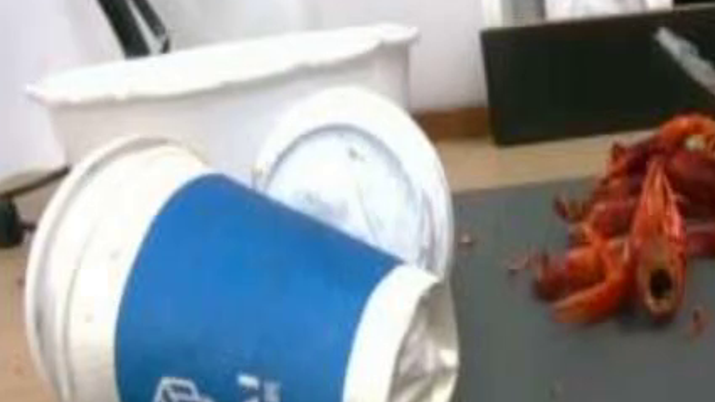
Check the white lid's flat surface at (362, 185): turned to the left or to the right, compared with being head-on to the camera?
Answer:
left
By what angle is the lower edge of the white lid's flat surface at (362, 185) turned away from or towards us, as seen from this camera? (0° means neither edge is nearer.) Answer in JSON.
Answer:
{"direction": "towards", "degrees": 4}
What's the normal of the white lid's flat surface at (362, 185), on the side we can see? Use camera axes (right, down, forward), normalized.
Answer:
(-0.16, -0.06, -0.99)
